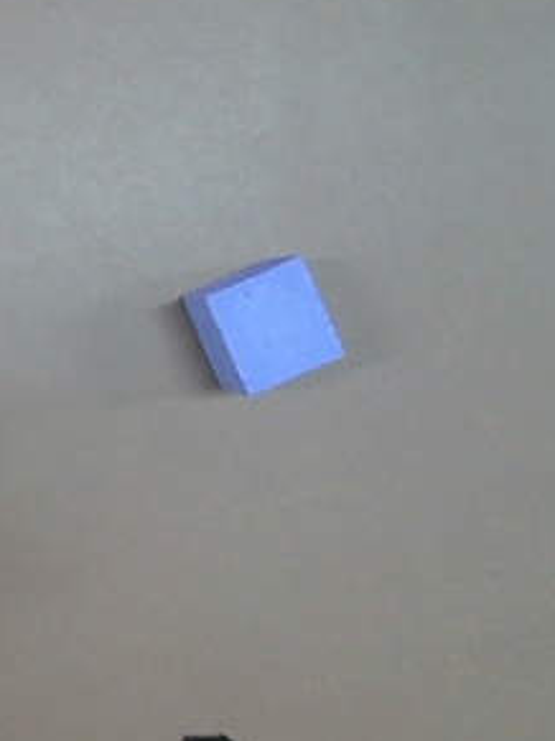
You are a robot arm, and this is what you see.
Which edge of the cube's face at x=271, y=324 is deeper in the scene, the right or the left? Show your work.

Normal (right, down, forward): [0.33, 0.05, -0.94]
Result: Right

